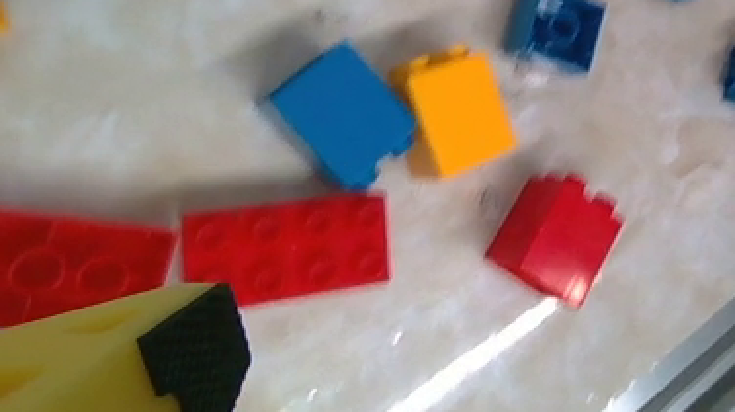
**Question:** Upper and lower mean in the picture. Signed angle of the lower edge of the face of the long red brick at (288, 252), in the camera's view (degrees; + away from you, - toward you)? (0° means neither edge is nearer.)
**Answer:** 6

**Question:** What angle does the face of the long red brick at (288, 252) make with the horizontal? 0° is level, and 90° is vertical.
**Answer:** 0 degrees

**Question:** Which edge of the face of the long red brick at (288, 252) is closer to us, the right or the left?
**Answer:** Left

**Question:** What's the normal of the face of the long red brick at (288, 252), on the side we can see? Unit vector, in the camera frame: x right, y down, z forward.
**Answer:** x=0.26, y=0.05, z=-0.96

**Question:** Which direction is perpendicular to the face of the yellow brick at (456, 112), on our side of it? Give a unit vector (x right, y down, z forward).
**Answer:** x=0.25, y=0.07, z=-0.97

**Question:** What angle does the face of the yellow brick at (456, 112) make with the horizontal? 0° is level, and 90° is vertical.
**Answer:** 1 degree

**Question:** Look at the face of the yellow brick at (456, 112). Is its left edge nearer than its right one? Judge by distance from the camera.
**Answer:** Yes

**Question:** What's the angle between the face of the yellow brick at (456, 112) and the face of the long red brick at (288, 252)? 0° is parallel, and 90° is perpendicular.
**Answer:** 2 degrees

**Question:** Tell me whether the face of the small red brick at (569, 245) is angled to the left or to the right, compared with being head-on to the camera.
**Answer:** Right

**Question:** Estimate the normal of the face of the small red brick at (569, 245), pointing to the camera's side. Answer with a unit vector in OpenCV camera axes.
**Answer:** x=0.26, y=0.05, z=-0.96

